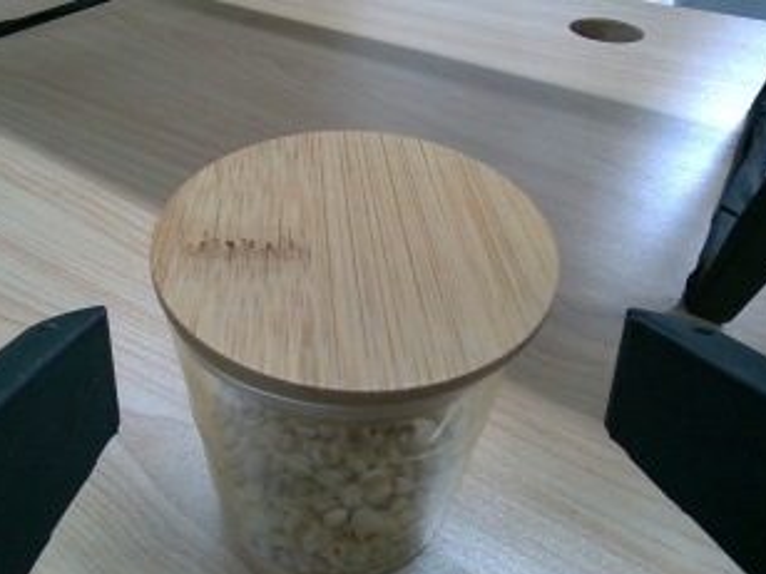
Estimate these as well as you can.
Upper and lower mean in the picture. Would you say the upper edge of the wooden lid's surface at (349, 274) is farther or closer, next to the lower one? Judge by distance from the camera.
farther

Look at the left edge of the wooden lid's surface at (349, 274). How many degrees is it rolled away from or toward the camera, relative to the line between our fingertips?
away by 1 deg

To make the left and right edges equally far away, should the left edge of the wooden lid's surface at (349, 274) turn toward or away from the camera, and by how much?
turn it away from the camera by 3 deg

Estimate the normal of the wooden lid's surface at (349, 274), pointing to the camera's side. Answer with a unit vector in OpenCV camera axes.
[0.08, -0.71, -0.70]

